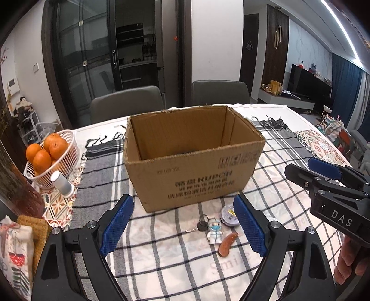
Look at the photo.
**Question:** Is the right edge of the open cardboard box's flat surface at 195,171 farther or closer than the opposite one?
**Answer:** farther

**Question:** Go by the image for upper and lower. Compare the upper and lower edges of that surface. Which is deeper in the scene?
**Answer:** lower

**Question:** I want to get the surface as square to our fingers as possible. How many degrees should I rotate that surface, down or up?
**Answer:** turn it 28 degrees up

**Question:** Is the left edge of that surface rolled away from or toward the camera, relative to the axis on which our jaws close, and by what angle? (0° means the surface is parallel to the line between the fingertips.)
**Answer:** 13 degrees toward

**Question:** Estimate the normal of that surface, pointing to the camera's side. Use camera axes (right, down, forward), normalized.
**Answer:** (0.23, 0.64, -0.74)

